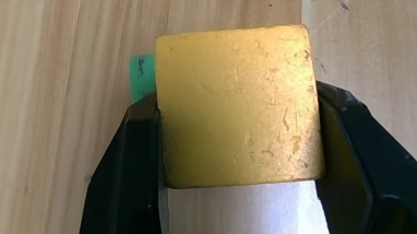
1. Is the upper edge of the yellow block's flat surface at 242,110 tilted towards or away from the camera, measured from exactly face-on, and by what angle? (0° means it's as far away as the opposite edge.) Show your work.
Normal (right, down, forward): x=-0.03, y=-0.14, z=-0.99
Result: 9 deg away from the camera
